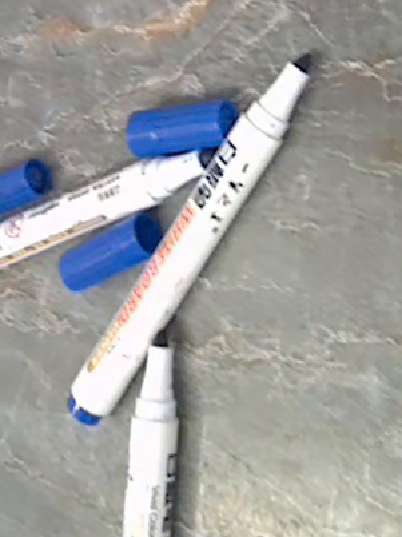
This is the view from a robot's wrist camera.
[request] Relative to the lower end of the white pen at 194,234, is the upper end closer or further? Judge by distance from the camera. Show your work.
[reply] Ends: upper 305,58; lower 77,420
Axis, lower to upper (right, down, forward): [0.53, -0.77, -0.35]
Result: closer
